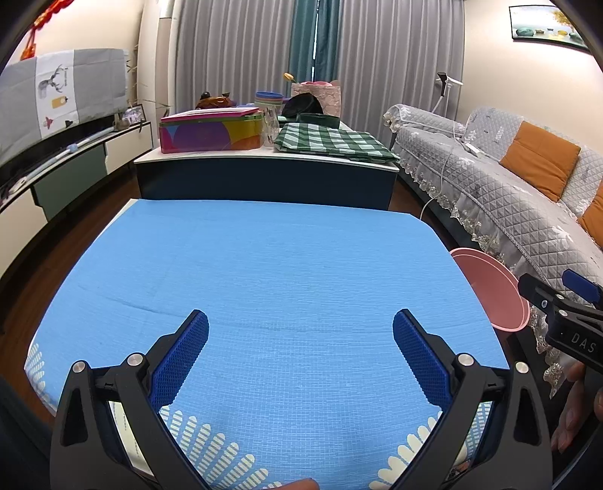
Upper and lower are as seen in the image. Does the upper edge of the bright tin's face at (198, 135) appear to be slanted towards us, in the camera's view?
Yes
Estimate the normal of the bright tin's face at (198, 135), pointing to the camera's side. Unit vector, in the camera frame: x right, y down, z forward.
x=-0.03, y=0.61, z=-0.80
